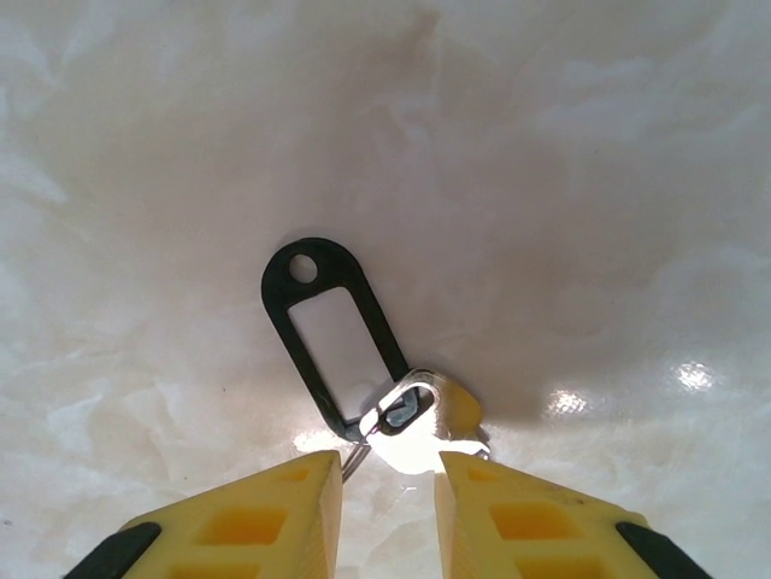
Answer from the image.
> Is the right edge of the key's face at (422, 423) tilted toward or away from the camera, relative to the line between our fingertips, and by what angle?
10° toward
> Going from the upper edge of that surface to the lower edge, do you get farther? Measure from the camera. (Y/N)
Y
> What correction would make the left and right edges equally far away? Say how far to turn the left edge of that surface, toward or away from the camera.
Turn it 7° toward the camera
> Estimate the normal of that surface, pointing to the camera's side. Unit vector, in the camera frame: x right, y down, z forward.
(-0.17, 0.31, -0.94)
